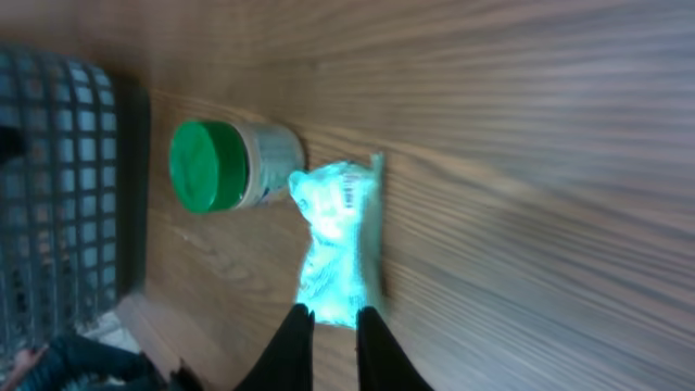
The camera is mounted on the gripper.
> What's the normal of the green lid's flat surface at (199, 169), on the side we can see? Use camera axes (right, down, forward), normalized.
x=-0.61, y=0.10, z=-0.79
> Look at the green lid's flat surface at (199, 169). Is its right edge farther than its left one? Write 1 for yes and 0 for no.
0
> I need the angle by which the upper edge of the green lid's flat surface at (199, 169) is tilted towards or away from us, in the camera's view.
towards us by 7°
